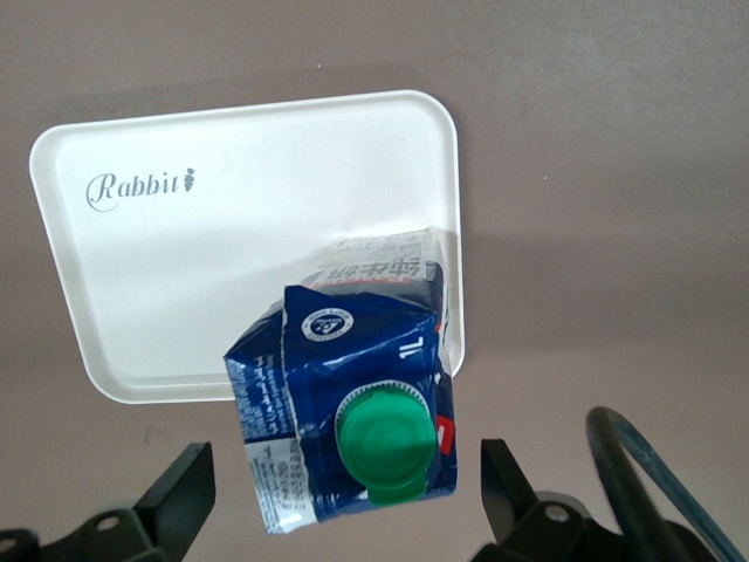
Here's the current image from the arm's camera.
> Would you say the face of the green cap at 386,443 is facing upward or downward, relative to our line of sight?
Downward
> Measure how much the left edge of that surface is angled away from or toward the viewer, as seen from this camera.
3 deg toward the viewer
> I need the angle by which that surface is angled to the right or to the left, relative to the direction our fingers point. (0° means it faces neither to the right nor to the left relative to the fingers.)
1 deg to the right
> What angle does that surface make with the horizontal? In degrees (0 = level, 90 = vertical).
12 deg
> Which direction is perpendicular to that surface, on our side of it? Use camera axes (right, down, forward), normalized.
(0.01, 0.07, -1.00)
